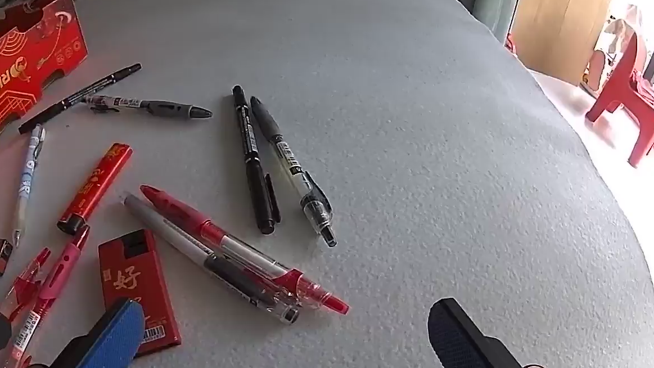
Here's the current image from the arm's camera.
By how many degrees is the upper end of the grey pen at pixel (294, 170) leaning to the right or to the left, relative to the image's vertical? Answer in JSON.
{"direction": "left", "degrees": 30}

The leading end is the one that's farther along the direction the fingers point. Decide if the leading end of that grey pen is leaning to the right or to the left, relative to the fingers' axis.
left

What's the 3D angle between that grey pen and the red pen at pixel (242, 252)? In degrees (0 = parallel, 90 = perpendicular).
34°

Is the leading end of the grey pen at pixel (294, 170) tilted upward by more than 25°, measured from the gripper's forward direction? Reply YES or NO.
YES

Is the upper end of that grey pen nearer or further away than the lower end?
further away

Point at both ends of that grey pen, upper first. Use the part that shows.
(250, 97) and (337, 244)

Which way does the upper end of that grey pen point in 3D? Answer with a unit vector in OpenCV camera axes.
(-0.45, -0.70, 0.55)

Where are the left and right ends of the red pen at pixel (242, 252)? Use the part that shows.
(140, 187) and (347, 312)

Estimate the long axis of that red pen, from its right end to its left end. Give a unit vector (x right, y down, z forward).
(-0.87, -0.41, 0.26)

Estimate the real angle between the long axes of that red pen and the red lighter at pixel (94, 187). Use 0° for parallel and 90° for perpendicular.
72°

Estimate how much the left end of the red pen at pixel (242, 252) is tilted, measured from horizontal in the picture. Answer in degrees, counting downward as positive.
-31

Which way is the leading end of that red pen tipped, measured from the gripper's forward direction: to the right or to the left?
left

